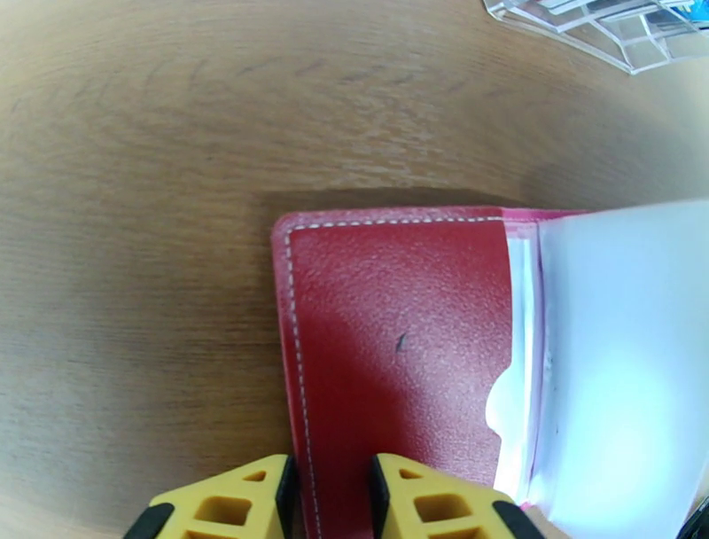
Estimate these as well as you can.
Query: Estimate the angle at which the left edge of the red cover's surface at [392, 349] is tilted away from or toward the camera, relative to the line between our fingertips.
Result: Toward the camera by 7°.
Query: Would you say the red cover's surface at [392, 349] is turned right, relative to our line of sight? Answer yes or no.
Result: Yes.
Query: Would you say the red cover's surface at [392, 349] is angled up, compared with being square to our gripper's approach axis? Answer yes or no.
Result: Yes.
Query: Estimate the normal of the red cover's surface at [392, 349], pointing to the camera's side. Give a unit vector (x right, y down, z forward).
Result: [0.17, 0.00, -0.99]
